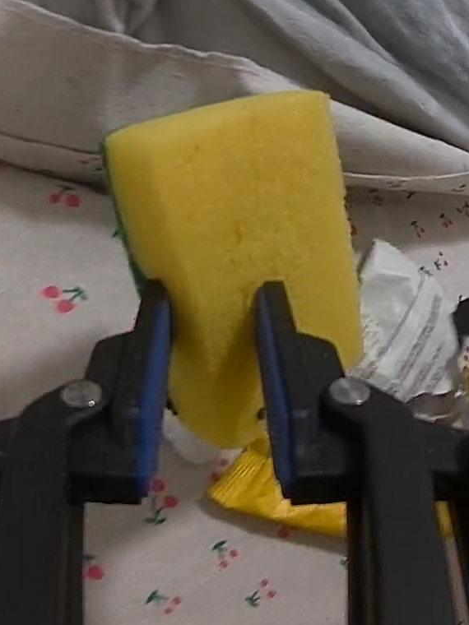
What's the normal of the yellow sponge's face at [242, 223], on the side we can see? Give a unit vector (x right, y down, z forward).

x=0.52, y=0.26, z=-0.82

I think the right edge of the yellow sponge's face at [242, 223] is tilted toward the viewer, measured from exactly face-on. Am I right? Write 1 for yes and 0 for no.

0

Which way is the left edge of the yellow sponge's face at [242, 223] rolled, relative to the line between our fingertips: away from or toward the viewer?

Toward.

